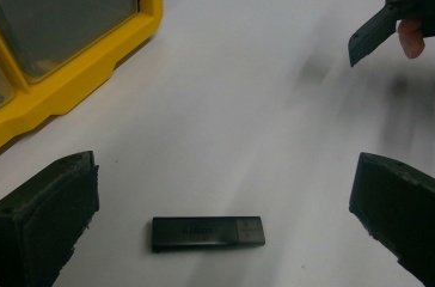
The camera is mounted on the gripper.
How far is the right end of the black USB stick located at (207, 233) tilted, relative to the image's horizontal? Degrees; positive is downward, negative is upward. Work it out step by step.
Ends: right (263, 231); left (151, 234)
Result: -1

